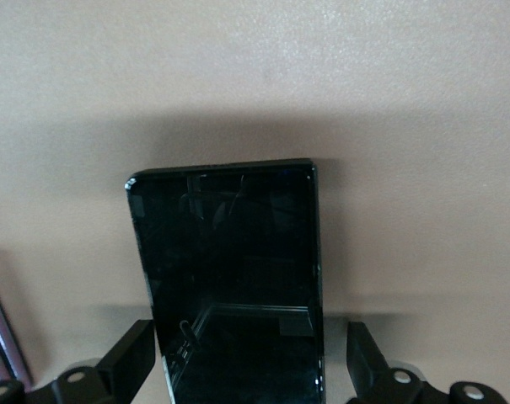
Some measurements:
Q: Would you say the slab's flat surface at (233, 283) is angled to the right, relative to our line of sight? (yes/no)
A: no
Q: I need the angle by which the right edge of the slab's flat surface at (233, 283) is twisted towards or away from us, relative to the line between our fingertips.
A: 4 deg towards us
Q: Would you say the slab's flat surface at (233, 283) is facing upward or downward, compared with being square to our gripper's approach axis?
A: downward
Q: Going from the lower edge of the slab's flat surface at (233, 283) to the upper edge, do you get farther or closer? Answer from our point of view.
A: closer
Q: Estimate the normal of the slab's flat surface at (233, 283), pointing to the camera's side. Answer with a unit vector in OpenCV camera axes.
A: [-0.12, 0.29, -0.95]
